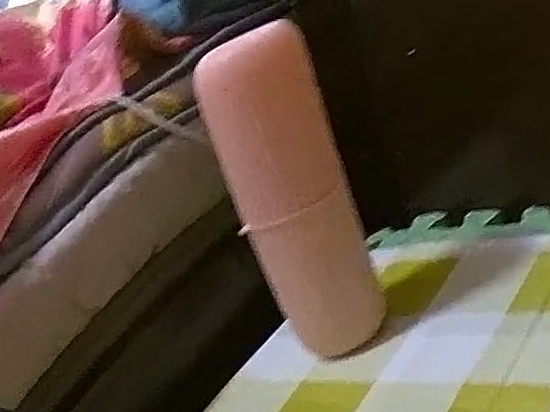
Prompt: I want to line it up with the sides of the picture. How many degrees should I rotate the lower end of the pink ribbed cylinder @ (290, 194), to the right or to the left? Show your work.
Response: Ends: lower (348, 354); upper (244, 33)
Result: turn it 18 degrees to the left

